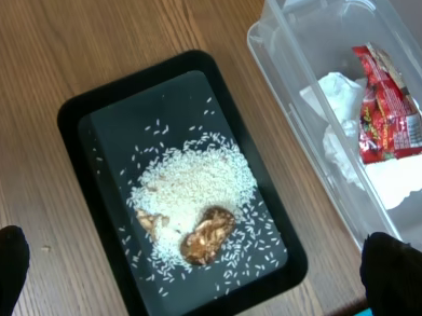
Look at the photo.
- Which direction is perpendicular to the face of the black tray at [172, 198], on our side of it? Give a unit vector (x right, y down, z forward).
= x=0.06, y=-0.10, z=-0.99
